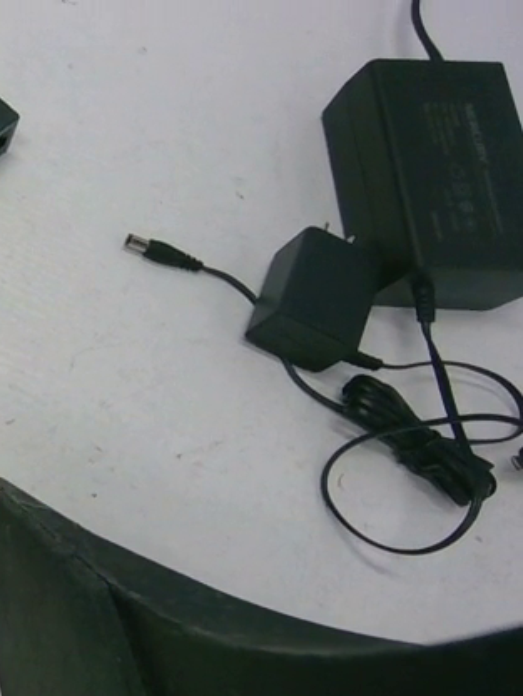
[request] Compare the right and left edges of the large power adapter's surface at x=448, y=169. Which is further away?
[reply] Right
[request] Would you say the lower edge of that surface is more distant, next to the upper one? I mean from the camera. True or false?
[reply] False
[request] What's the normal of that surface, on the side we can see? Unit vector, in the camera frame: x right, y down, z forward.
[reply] x=0.47, y=-0.37, z=-0.80
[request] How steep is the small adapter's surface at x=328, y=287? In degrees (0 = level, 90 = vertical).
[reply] 1°
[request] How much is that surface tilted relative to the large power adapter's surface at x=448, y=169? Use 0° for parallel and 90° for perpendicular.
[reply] 2°
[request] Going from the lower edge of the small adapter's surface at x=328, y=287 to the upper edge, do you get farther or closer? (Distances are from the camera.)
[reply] Farther
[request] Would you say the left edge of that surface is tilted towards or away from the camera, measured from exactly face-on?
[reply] Towards
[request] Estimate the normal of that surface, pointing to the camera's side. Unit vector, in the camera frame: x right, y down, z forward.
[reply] x=0.50, y=-0.36, z=-0.79
